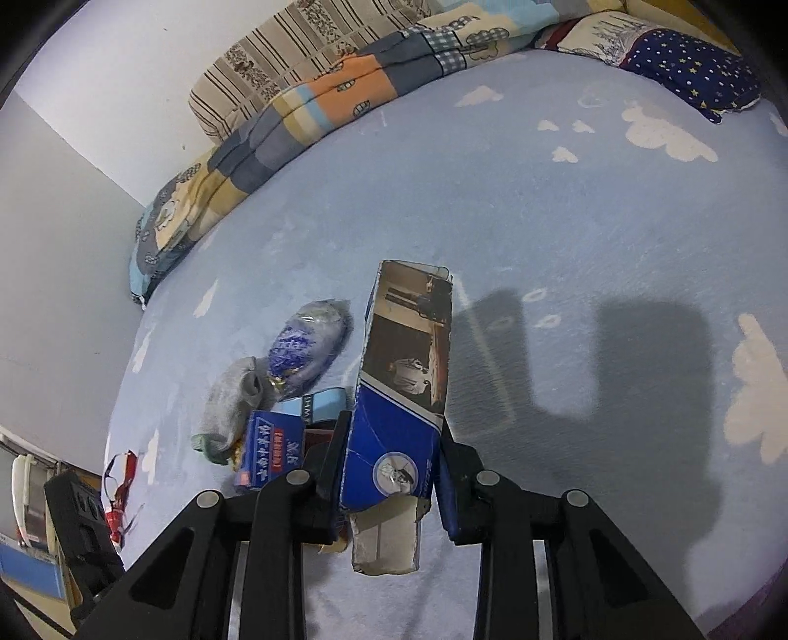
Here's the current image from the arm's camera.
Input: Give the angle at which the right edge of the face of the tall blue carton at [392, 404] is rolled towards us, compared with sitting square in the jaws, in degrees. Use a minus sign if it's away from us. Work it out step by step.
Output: Normal (right, down, forward): (0.11, -0.48, -0.87)
Line between the fingertips: (1.00, 0.00, 0.03)
Result: -5
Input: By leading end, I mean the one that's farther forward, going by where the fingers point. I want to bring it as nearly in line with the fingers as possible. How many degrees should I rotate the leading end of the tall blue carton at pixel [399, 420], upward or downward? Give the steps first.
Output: Ends: upper [416, 263]; lower [378, 575]
Axis, lower to upper (right, down, forward): (0.12, -0.87, 0.48)
Fingers: (-0.03, -0.19, 0.98)
Result: Turn it 50° down
